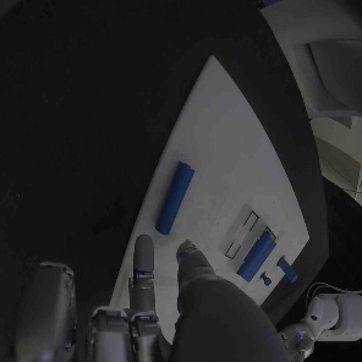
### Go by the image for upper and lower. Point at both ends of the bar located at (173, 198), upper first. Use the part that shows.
(187, 163) and (160, 233)

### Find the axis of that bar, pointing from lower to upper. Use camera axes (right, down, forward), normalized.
x=0.44, y=-0.89, z=-0.10

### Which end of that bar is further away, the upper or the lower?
lower

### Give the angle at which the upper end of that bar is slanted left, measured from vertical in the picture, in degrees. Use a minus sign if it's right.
-21

